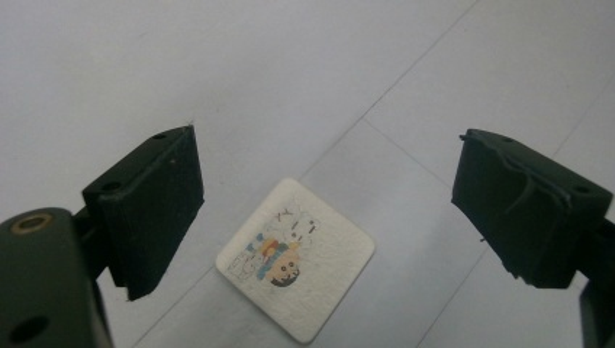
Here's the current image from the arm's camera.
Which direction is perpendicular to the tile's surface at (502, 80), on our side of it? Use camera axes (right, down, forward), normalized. [-0.01, -0.33, -0.94]
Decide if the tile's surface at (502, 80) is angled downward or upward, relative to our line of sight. upward
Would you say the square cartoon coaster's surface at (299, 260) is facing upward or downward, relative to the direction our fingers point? upward
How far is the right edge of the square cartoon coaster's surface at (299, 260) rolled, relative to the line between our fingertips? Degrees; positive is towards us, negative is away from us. 1
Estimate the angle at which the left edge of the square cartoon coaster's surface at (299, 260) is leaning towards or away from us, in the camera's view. 2° away from us
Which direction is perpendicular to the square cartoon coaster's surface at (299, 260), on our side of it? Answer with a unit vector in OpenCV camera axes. [-0.01, -0.31, -0.95]
